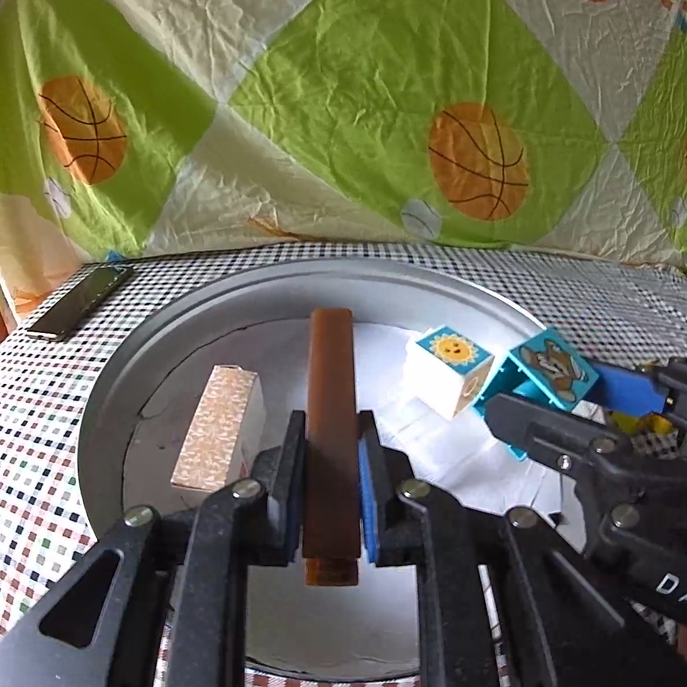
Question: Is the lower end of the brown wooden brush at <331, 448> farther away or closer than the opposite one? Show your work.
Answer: Ends: lower <329, 586>; upper <332, 308>
Axis, upper to lower (right, down, forward): [0.01, 0.80, -0.60]
Result: closer

